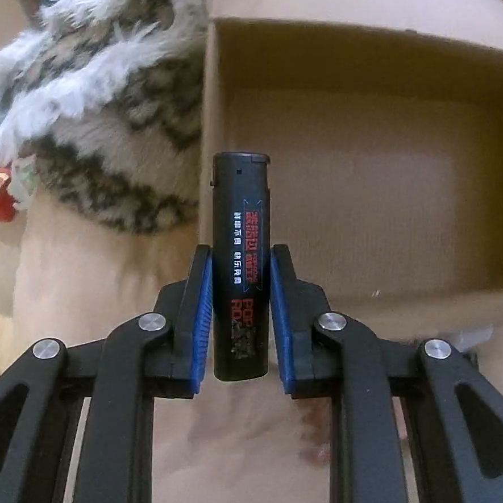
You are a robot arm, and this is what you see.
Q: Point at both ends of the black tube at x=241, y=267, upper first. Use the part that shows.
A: x=243, y=153 and x=239, y=381
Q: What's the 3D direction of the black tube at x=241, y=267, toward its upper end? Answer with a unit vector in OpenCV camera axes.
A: x=0.02, y=-0.99, z=-0.14
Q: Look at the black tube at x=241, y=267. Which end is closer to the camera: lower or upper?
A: Upper
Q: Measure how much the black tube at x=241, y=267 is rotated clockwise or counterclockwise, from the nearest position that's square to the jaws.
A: 1° clockwise
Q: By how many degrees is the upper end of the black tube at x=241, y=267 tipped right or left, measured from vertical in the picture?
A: 1° right
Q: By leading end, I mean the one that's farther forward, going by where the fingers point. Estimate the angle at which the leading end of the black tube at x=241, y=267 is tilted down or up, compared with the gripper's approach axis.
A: 68° up
